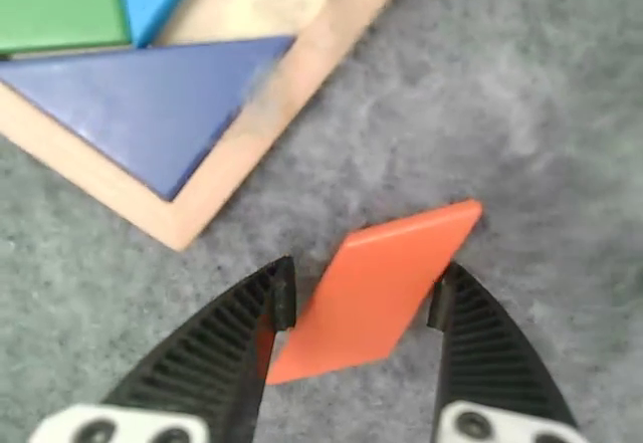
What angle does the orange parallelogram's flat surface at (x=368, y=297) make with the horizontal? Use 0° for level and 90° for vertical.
5 deg
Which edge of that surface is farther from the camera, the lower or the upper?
lower
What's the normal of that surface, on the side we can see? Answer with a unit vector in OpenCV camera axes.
(0.00, 0.42, -0.91)
